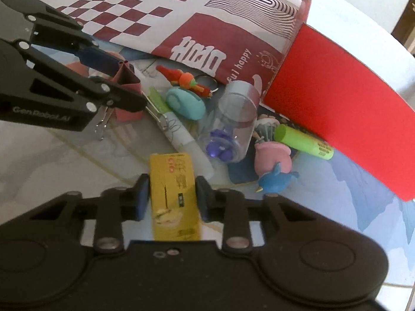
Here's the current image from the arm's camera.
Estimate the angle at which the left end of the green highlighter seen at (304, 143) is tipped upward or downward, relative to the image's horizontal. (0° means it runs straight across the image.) Up by 22°
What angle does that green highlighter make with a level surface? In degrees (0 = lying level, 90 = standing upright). 16°
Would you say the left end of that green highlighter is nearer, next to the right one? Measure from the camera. Yes
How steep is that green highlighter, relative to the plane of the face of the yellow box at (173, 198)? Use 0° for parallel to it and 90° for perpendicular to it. 18°
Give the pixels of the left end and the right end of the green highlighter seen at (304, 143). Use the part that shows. (274, 131) and (333, 155)
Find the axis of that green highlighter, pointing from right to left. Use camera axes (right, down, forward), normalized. (-0.89, -0.25, -0.38)
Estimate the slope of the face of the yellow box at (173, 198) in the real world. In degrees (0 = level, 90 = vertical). 2°
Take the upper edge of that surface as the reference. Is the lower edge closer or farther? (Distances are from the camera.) Closer
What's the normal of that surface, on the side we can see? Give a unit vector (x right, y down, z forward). (0.15, -0.41, -0.90)
